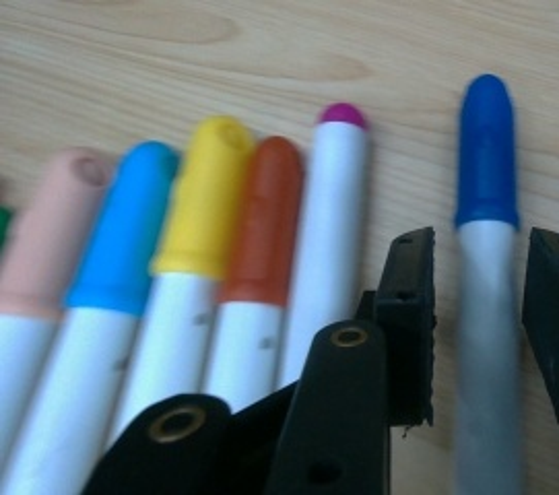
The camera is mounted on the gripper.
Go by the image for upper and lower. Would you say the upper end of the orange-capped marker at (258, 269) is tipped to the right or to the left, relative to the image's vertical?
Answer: To the right.
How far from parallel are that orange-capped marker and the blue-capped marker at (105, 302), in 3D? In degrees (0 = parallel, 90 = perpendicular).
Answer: 3 degrees.
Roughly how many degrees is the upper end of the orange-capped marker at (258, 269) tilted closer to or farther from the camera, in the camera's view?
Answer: 16 degrees farther from the camera.
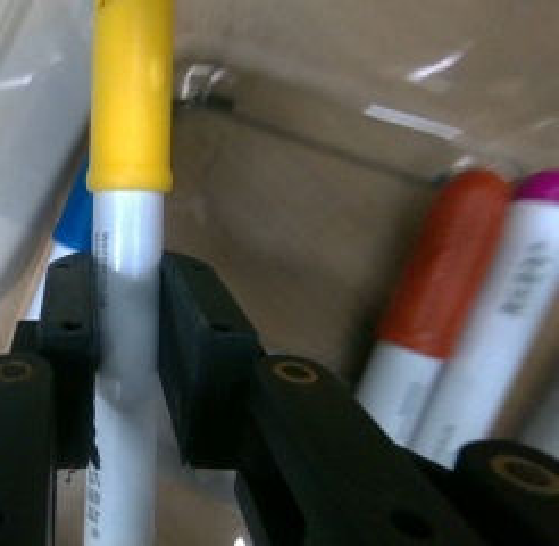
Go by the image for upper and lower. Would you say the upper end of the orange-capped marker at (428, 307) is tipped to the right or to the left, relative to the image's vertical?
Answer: To the right.
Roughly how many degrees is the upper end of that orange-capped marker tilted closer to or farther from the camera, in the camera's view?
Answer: 4 degrees farther from the camera.
